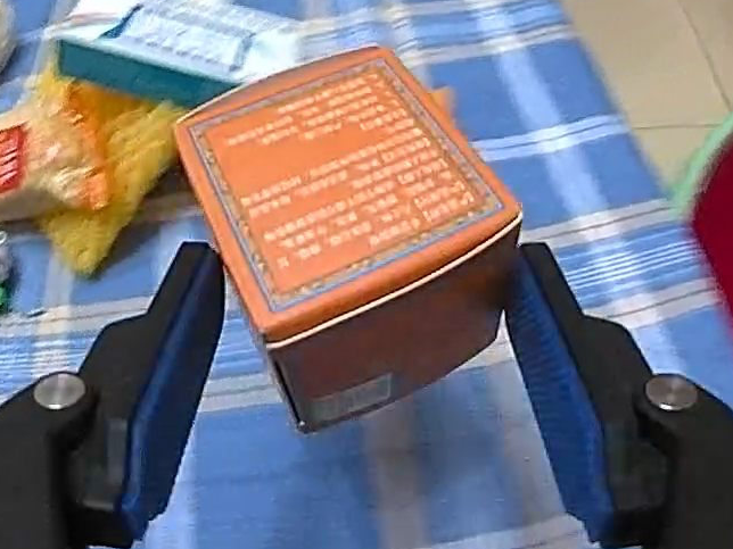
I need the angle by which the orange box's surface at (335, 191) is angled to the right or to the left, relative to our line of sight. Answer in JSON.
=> {"direction": "left", "degrees": 7}
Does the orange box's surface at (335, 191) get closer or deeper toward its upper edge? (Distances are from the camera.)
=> deeper
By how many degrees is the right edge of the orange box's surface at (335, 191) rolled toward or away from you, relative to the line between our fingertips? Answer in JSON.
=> {"direction": "toward", "degrees": 4}
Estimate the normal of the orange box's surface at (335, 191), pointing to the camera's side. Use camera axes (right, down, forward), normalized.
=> (-0.06, -0.46, -0.88)
